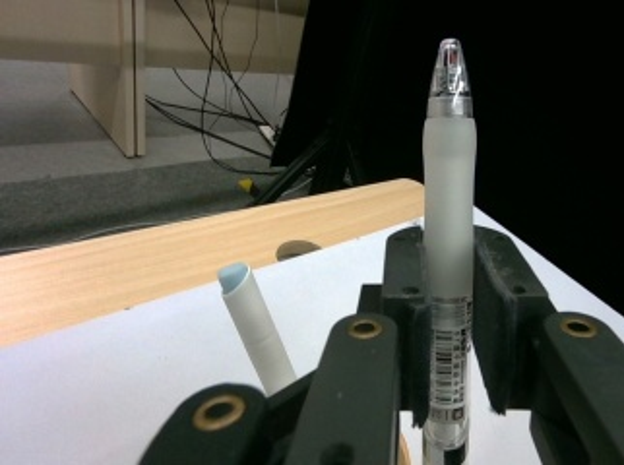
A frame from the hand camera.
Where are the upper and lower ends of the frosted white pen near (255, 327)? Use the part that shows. (228, 266) and (283, 388)
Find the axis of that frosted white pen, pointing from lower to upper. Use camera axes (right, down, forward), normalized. [-0.34, -0.92, -0.19]
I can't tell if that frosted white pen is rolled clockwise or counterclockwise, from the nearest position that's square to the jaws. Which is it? counterclockwise
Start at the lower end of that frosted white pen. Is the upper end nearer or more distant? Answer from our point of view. nearer
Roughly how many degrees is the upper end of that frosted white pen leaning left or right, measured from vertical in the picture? left by 24°
